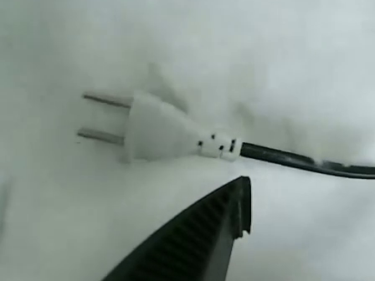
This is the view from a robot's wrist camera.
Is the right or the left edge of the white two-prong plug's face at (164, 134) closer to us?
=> right
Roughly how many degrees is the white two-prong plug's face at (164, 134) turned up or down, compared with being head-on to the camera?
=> 26 degrees down
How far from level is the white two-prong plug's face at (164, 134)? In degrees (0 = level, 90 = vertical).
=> 2 degrees
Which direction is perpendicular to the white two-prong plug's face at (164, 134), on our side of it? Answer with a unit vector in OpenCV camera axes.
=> [-0.16, 0.44, -0.88]
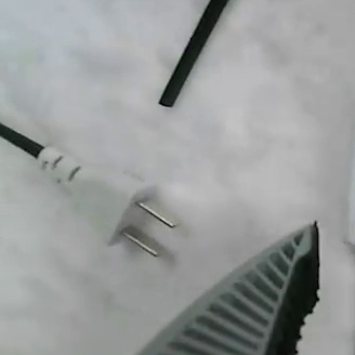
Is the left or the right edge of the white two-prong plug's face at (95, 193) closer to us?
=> right
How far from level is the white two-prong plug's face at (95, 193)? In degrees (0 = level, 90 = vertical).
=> 8 degrees
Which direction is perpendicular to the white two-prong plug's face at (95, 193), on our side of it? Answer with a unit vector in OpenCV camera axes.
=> [-0.43, 0.14, -0.89]
